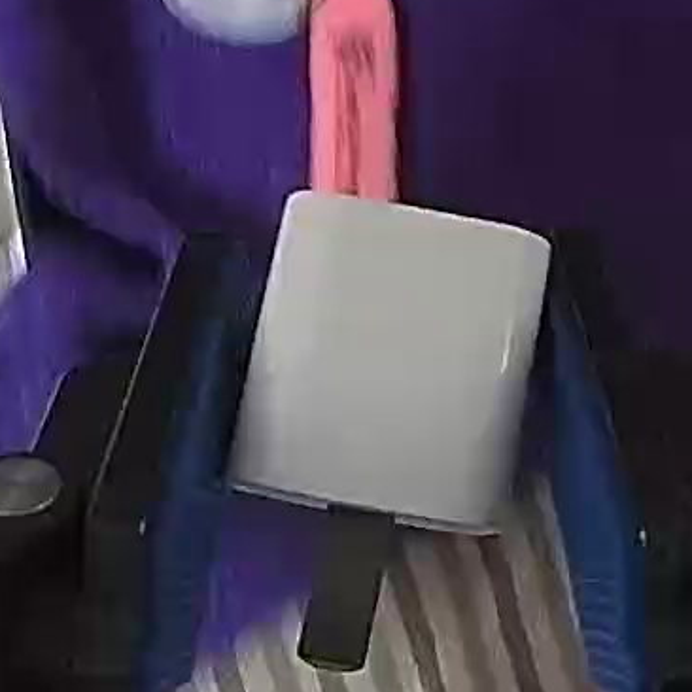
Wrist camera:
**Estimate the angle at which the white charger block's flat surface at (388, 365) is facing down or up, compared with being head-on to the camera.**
Up by 1°

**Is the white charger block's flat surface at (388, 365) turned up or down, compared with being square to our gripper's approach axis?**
Up

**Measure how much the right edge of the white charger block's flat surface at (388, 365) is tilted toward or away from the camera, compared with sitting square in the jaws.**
Away by 4°

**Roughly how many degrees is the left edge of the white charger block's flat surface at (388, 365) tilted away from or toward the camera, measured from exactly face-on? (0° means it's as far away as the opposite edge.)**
Toward by 5°

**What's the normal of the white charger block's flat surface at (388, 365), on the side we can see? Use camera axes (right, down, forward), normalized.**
[0.04, -0.04, -1.00]

